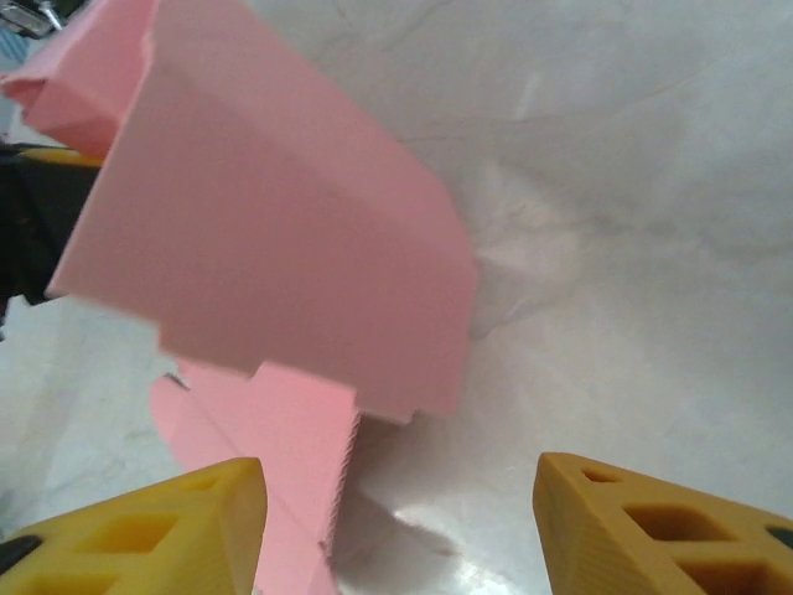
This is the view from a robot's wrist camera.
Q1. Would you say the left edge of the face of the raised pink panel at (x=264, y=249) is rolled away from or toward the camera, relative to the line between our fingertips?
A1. toward

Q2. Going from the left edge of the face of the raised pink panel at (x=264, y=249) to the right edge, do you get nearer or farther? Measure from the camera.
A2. farther

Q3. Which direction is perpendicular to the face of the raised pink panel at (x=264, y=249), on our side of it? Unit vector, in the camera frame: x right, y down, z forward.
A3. [0.76, -0.01, -0.65]

